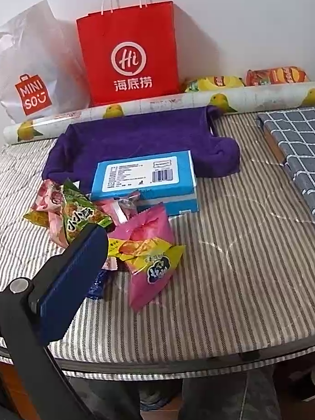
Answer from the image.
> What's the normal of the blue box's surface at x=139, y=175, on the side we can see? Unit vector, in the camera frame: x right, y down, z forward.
[-0.18, -0.67, -0.72]
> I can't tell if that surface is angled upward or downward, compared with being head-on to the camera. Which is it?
upward
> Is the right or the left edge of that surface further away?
the left edge
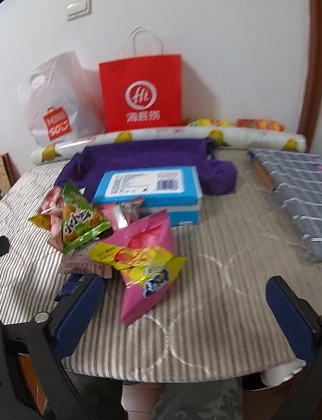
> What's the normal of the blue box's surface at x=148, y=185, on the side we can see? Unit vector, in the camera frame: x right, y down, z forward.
[-0.07, -0.74, -0.66]
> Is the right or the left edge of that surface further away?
the left edge
